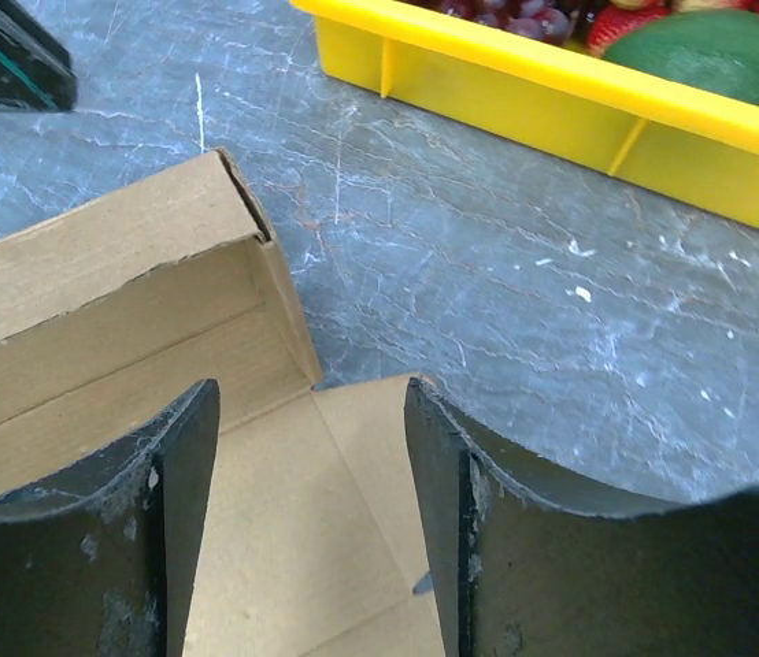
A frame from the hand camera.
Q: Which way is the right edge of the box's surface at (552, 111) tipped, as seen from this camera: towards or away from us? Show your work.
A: Normal (right, down, forward): (-0.46, 0.86, -0.23)
Result: towards
